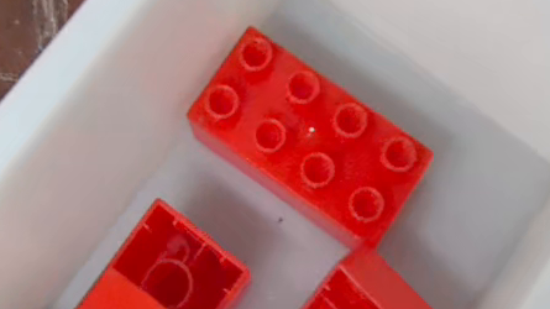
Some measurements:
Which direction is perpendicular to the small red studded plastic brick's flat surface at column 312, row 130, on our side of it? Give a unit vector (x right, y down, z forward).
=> x=-0.04, y=-0.22, z=-0.98
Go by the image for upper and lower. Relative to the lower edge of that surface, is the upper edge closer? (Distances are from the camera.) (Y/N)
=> N
